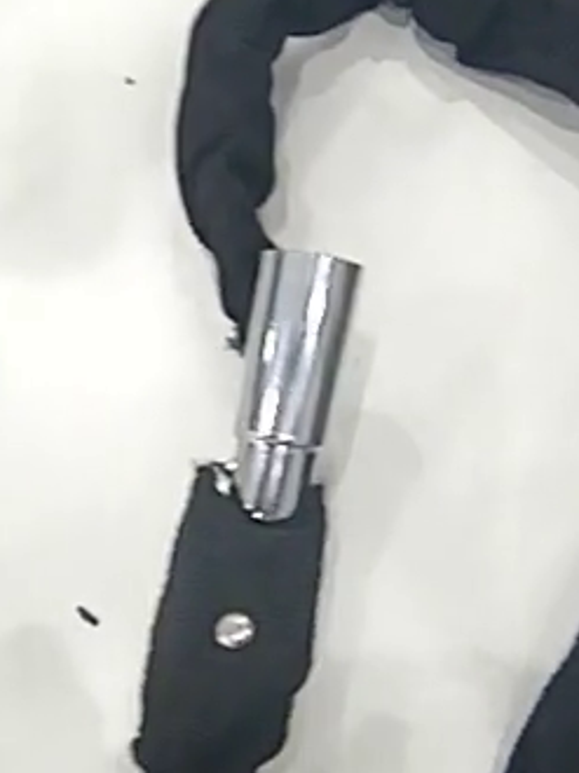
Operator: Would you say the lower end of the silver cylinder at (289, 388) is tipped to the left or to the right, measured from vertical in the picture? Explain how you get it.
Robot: Ends: lower (263, 522); upper (315, 252)
Result: Left
